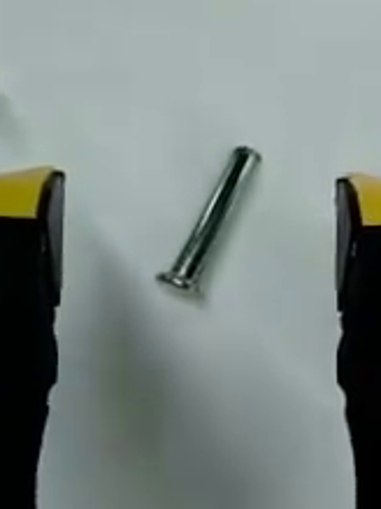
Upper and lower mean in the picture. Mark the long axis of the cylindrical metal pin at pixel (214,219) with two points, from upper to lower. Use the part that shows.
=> (250,147) and (175,288)
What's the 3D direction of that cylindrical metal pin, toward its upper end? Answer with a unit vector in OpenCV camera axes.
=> (0.45, -0.87, 0.21)
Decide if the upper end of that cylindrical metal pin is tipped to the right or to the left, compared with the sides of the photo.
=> To the right
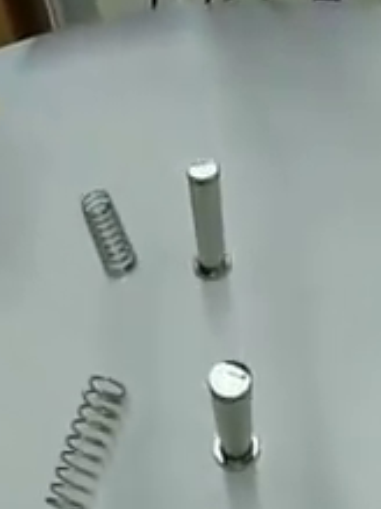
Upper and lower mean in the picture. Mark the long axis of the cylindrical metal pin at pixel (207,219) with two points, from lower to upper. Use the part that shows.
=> (212,278) and (203,161)
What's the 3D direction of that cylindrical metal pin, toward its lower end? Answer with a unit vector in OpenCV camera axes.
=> (0.09, 0.64, 0.77)
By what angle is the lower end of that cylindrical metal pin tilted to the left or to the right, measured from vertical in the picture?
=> 4 degrees to the right
